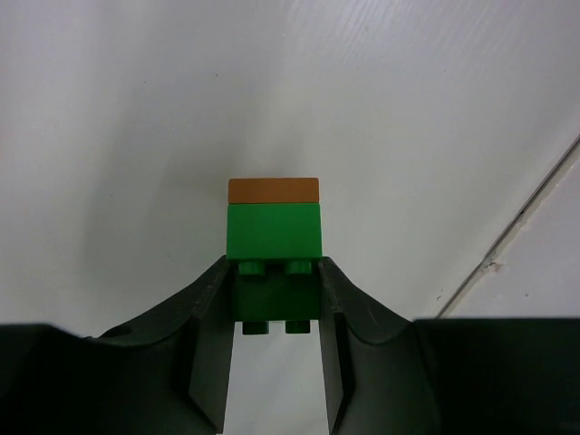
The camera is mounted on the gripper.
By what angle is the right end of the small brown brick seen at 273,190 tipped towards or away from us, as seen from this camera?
0 deg

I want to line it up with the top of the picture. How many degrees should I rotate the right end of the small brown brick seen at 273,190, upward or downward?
turn it downward by 1 deg

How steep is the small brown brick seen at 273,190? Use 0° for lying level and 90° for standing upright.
10 deg

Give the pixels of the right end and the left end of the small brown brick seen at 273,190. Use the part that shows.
318,190 and 228,191

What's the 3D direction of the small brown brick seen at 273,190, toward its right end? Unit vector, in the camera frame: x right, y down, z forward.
(1.00, -0.02, 0.05)

